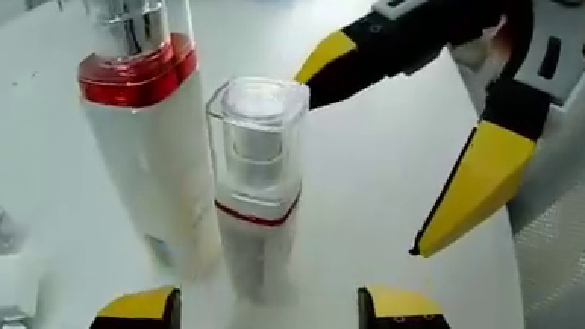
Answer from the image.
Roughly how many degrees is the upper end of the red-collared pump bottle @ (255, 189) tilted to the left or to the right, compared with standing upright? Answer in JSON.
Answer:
{"direction": "none", "degrees": 0}
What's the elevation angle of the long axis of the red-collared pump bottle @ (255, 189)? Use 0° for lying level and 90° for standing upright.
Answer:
81°
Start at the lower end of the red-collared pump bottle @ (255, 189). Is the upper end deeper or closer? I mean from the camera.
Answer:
closer
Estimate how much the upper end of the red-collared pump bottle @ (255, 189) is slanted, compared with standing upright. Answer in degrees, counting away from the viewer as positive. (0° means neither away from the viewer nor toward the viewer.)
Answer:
8
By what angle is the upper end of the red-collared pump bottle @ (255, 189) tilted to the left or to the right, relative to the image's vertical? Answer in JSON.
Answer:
{"direction": "right", "degrees": 1}
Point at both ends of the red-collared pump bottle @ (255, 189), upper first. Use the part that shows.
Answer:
(258, 78) and (253, 300)
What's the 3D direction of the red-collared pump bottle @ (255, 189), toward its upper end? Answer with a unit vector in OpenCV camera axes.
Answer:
[0.08, -0.82, -0.57]
